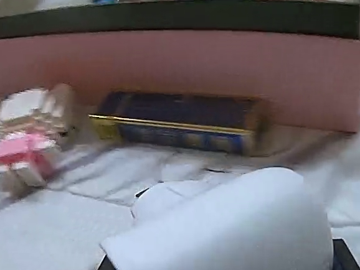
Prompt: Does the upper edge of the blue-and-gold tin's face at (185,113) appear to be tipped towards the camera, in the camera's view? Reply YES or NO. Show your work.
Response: Normal (right, down, forward): [-0.30, -0.62, -0.73]
Result: NO

